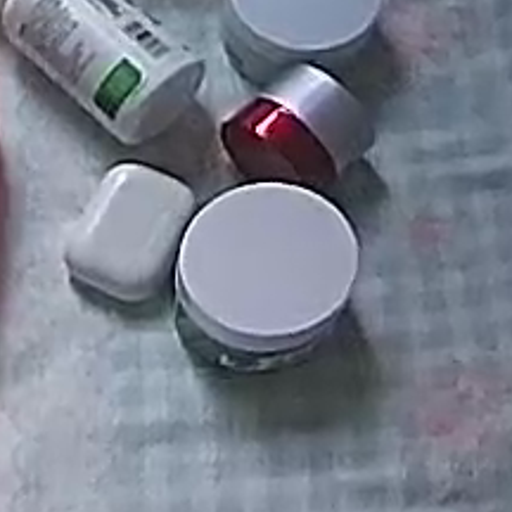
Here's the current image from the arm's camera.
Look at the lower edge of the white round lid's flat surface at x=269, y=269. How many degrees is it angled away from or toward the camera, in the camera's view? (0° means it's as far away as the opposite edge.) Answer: toward the camera by 21°
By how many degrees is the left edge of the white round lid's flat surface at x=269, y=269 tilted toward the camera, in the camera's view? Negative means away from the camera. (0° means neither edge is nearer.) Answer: 6
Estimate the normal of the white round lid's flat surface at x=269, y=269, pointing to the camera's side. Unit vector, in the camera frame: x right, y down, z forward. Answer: [0.09, -0.37, -0.92]
